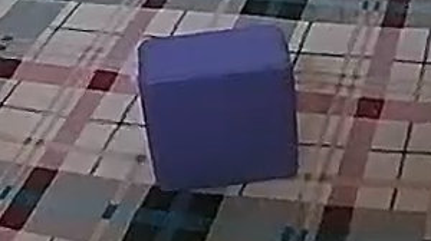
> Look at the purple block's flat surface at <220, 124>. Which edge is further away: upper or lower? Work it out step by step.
Normal (right, down, forward): x=0.04, y=0.61, z=-0.79
Result: the lower edge
